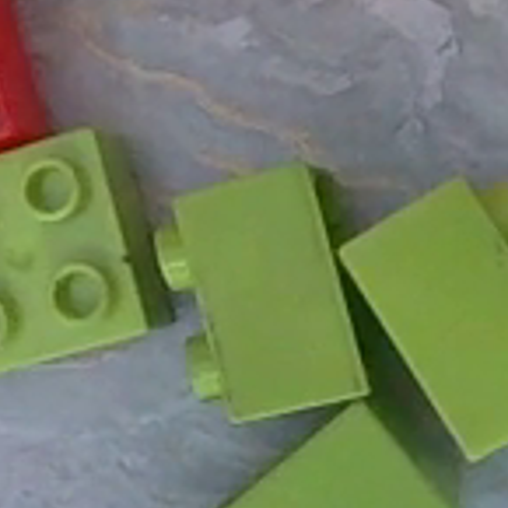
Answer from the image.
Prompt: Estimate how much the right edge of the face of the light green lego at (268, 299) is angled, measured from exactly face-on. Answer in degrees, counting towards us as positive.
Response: 8

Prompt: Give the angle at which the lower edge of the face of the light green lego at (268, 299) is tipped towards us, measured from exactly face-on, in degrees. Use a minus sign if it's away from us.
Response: -2

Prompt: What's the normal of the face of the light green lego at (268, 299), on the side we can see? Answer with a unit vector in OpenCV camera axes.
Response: [-0.16, 0.01, -0.99]

